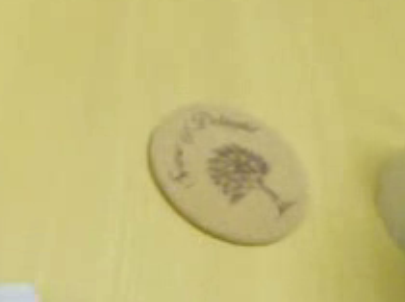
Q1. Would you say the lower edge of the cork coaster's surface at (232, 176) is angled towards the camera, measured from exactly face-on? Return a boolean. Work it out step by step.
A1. Normal (right, down, forward): [0.36, -0.60, -0.71]
Result: true

